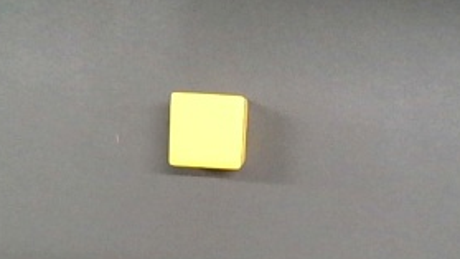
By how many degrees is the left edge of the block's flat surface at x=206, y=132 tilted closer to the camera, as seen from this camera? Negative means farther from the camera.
-5

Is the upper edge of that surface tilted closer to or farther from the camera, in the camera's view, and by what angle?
2 degrees farther

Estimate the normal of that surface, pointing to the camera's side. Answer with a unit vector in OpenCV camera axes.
(-0.06, -0.05, -1.00)

